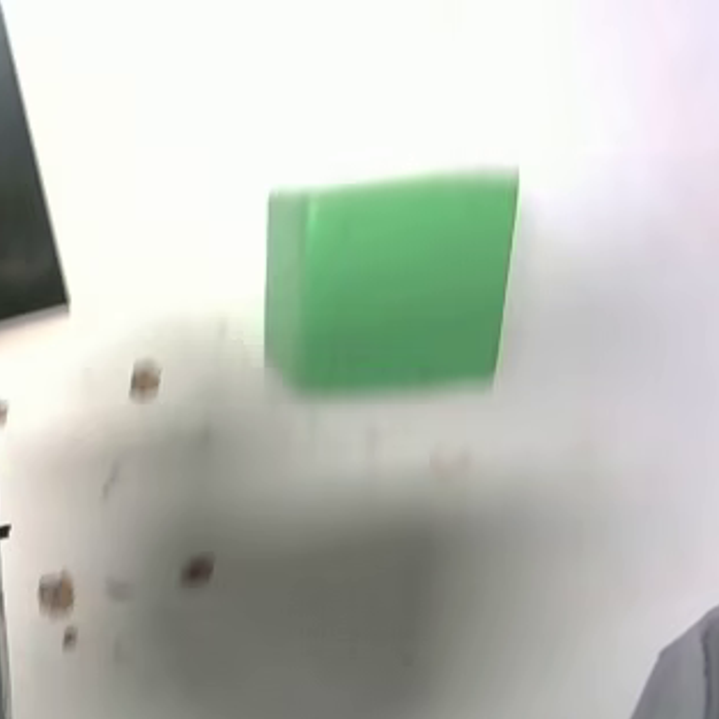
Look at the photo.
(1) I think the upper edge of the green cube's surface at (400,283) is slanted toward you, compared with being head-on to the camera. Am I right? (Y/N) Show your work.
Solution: Normal (right, down, forward): (0.15, 0.24, -0.96)
Result: Y
